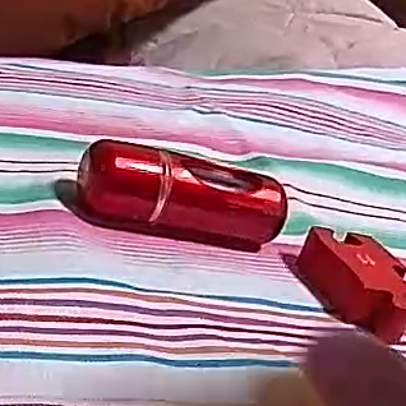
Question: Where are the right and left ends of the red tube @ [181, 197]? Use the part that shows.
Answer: [285, 220] and [77, 177]

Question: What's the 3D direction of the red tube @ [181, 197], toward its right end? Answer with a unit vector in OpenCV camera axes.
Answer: x=0.89, y=0.18, z=0.42

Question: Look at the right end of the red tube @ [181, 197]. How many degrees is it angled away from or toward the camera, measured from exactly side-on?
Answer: 24 degrees away

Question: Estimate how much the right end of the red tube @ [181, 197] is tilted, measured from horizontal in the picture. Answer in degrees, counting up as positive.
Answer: -12

